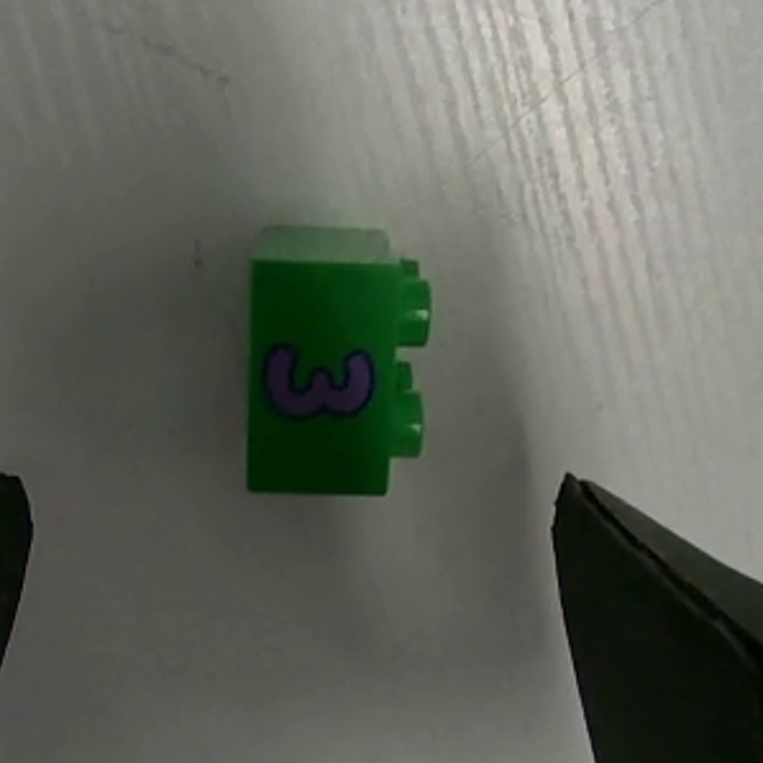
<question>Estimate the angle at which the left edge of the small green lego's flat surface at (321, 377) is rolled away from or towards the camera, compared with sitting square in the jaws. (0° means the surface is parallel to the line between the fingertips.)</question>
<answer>2 degrees towards.</answer>
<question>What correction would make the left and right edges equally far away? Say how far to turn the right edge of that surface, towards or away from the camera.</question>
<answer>Turn it 1 degree towards the camera.</answer>
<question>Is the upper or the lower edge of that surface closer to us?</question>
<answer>Upper.</answer>
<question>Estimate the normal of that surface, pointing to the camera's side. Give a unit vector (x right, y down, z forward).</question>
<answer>x=0.08, y=0.28, z=-0.96</answer>
